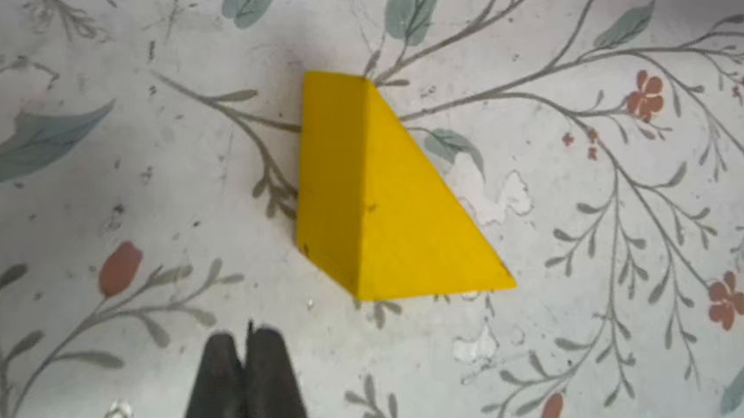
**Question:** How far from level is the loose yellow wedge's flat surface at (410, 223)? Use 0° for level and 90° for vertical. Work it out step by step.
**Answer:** Normal (right, down, forward): x=0.50, y=0.22, z=-0.84
Up: x=0.51, y=0.23, z=-0.83
Result: 1 deg.

